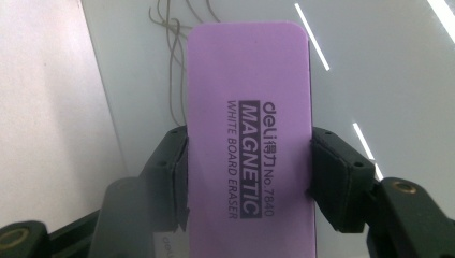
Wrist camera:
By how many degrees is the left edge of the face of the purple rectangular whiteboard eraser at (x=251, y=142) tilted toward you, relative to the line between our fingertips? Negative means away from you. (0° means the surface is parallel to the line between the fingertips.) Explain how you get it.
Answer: Normal (right, down, forward): (-0.05, -0.06, -1.00)
Line between the fingertips: (1.00, 0.01, 0.01)
Result: -4
